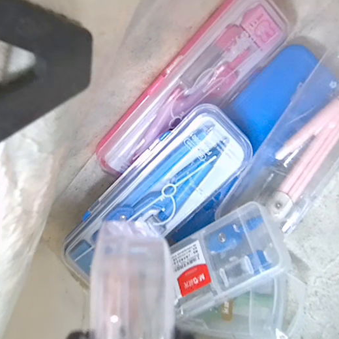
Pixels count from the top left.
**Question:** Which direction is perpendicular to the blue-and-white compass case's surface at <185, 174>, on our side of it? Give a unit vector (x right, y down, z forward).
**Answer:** x=-0.22, y=0.19, z=-0.96

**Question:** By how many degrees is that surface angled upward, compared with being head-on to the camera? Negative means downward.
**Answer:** -12

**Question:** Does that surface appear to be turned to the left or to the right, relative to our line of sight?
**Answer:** Left

